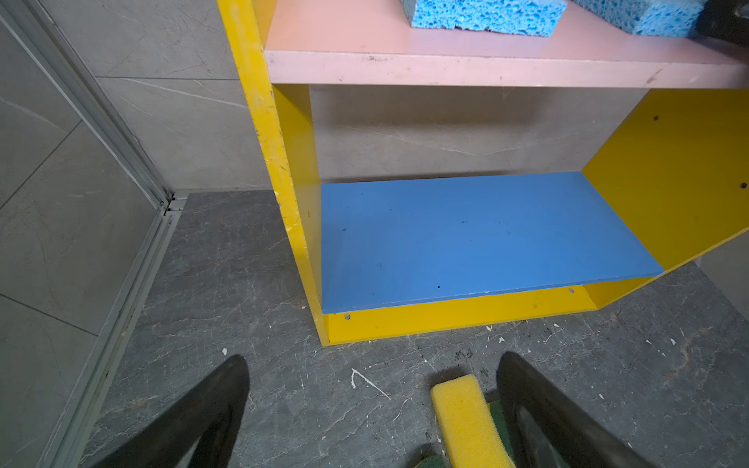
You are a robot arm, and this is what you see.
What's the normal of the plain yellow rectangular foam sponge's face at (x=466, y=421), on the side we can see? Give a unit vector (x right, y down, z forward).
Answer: [0.06, -0.58, -0.81]
